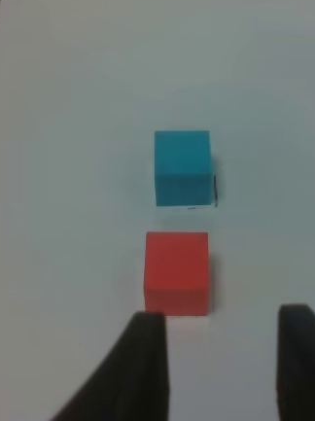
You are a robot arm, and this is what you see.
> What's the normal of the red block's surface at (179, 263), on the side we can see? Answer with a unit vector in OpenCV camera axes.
(-0.01, -0.54, -0.84)
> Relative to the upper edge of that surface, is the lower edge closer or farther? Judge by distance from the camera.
closer
